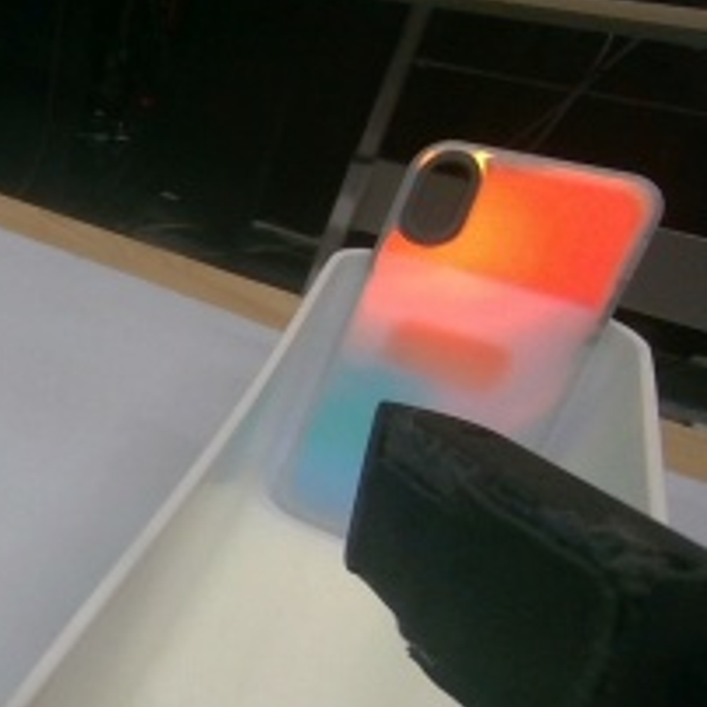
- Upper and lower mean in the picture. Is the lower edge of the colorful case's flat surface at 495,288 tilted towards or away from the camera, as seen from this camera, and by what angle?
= 2 degrees away
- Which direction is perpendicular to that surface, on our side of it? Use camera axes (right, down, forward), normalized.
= x=0.01, y=0.10, z=-0.99
